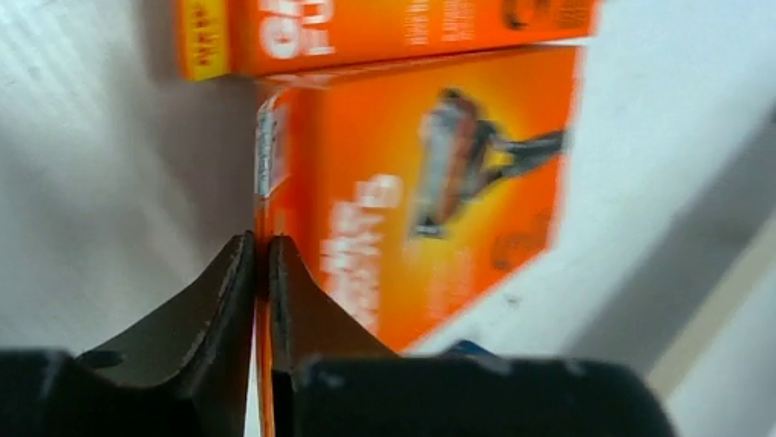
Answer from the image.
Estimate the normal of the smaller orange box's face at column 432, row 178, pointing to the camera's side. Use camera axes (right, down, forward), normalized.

x=0.74, y=0.23, z=-0.63

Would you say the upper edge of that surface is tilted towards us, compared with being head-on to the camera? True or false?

True

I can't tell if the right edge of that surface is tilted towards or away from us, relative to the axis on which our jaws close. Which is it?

Away

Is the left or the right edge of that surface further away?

Right

